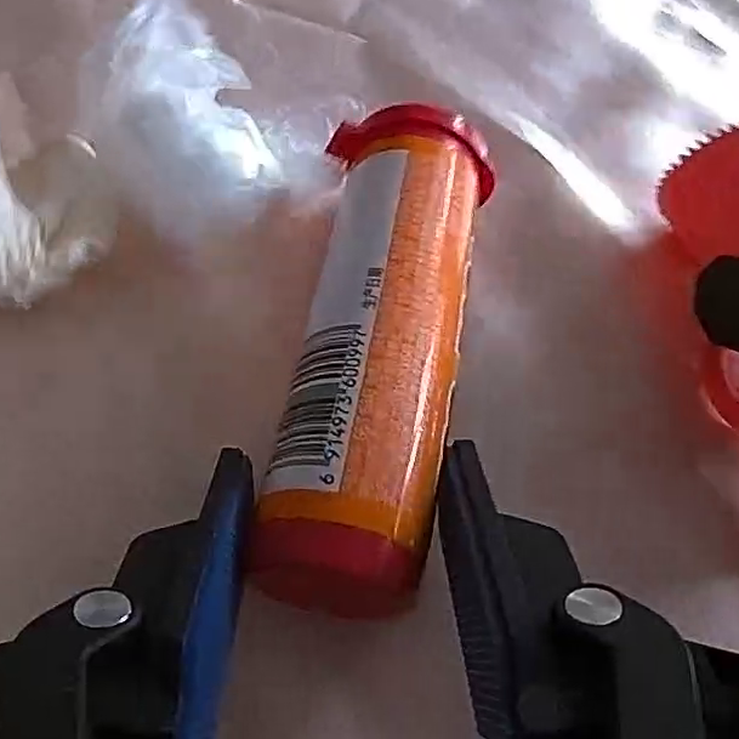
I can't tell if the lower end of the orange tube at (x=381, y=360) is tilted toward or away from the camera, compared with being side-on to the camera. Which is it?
toward
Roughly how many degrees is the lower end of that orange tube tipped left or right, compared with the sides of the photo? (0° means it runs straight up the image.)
left by 12 degrees
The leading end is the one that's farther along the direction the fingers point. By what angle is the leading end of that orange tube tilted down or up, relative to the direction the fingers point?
up by 36 degrees
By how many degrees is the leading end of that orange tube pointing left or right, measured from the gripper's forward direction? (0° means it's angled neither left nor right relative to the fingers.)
right by 14 degrees
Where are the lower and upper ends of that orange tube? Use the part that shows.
(x=327, y=612) and (x=432, y=106)
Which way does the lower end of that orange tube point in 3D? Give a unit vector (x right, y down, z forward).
[-0.18, 0.83, -0.53]
